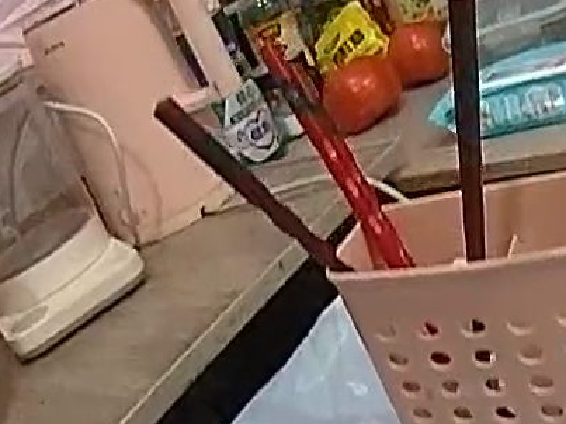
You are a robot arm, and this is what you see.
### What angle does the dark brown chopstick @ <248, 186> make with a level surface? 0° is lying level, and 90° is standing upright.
69 deg

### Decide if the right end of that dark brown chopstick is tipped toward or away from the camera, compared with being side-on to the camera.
Away

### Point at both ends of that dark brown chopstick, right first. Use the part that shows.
<340, 270> and <158, 101>

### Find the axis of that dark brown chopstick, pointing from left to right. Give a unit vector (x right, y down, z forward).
x=0.68, y=0.62, z=0.39

